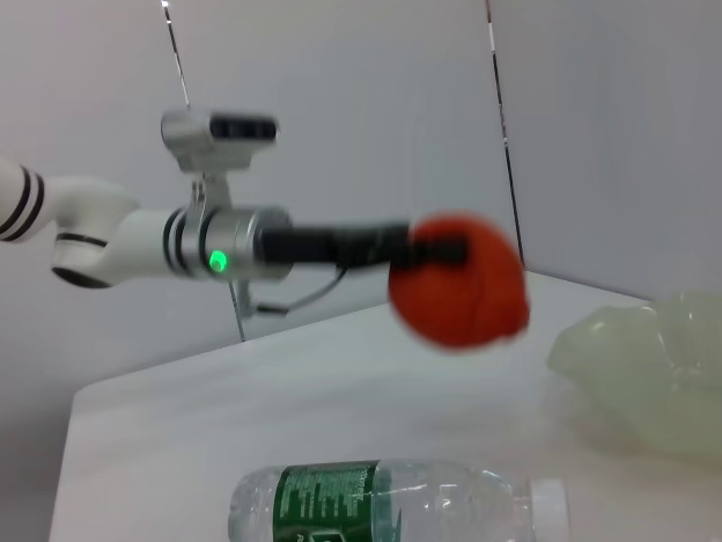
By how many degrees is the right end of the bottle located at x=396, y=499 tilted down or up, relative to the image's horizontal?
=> Down by 2 degrees
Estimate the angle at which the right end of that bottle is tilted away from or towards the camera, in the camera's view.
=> 0 degrees
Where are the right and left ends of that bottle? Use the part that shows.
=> x=567, y=504 and x=230, y=494
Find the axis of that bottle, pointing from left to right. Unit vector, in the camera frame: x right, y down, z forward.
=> (1.00, 0.01, -0.05)
